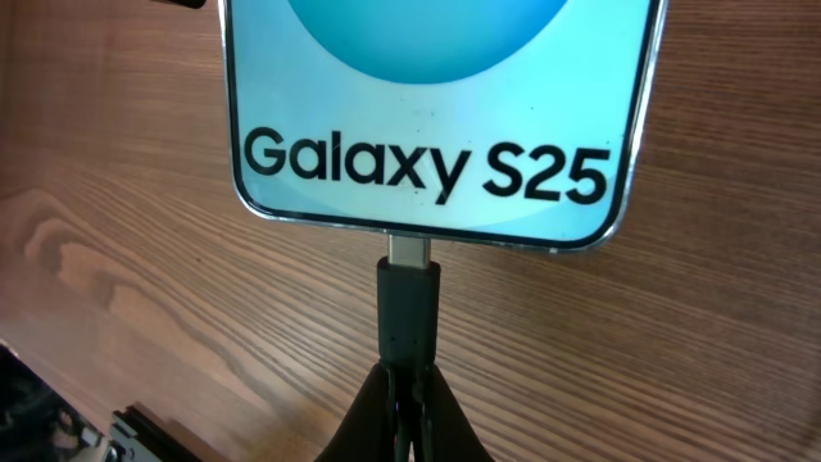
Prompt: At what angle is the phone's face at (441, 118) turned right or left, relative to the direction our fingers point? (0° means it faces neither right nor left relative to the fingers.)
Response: 12 degrees left

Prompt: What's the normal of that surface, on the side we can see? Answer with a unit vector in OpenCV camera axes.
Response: [-0.20, 0.25, -0.95]

